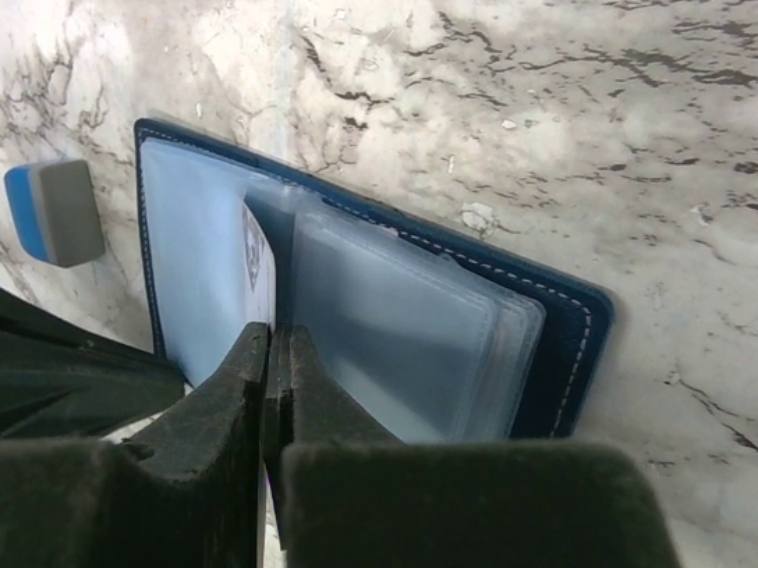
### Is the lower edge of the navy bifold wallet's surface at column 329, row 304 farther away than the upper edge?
Yes.

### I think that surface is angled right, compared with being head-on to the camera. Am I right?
No.

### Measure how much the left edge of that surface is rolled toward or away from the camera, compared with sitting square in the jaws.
47° away.

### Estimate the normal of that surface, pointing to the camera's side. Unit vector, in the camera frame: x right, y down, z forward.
x=-0.64, y=0.28, z=-0.71

